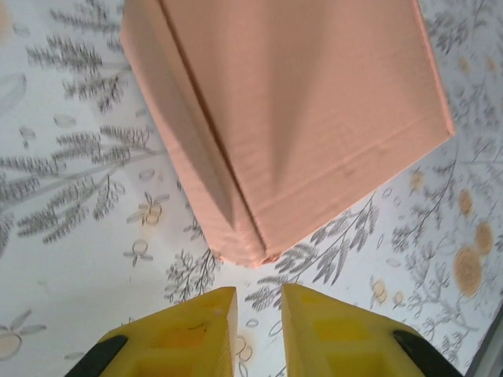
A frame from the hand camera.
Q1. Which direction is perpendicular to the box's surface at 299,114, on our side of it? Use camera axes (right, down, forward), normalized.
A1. x=0.48, y=-0.06, z=-0.88

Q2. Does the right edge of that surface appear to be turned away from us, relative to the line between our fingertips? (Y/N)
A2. Y

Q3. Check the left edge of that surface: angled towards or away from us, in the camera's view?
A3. Towards.

